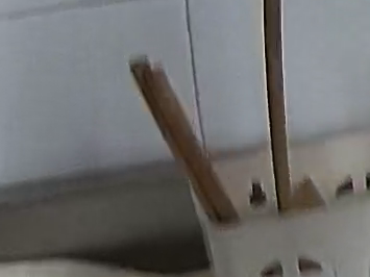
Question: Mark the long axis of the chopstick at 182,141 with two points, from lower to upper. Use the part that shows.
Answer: 229,225 and 139,55

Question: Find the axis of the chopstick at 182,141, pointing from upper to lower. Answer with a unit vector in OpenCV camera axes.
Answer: x=0.35, y=0.65, z=0.68

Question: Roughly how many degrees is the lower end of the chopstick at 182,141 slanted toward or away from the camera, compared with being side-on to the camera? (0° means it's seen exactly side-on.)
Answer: Away by 44 degrees

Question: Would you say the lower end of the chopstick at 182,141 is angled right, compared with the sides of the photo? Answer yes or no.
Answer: Yes

